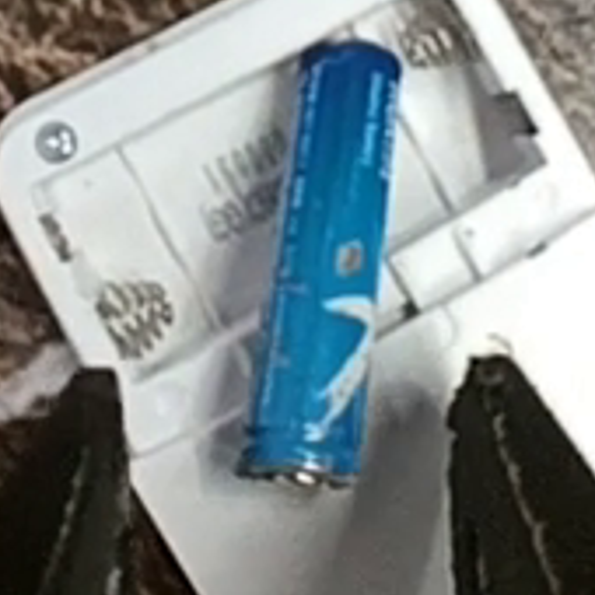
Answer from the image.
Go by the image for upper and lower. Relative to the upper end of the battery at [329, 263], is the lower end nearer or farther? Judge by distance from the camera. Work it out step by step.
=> Ends: lower [299, 484]; upper [355, 42]
Axis, upper to lower (right, down, forward): [-0.13, 0.96, -0.26]
Result: nearer
